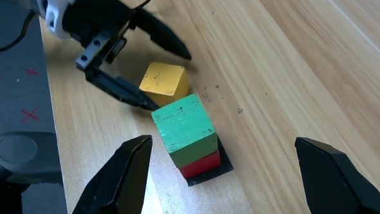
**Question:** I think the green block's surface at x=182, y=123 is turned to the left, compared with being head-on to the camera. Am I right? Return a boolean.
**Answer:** True

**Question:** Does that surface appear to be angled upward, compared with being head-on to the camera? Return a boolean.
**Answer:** True

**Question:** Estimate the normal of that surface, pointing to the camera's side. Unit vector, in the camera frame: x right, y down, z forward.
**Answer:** [-0.14, -0.54, -0.83]

